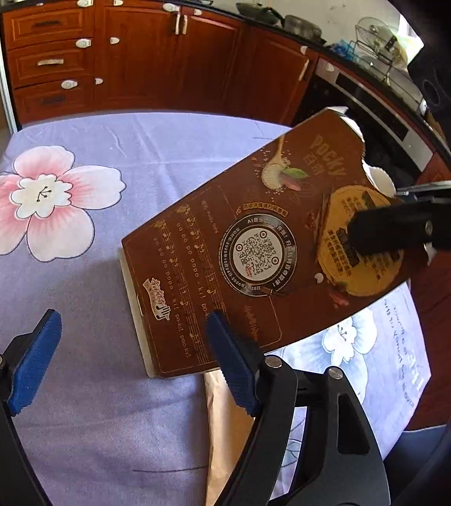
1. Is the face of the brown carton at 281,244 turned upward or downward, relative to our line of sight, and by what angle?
Up by 12 deg.
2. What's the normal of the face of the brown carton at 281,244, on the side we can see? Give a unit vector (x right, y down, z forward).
(-0.34, -0.17, -0.92)
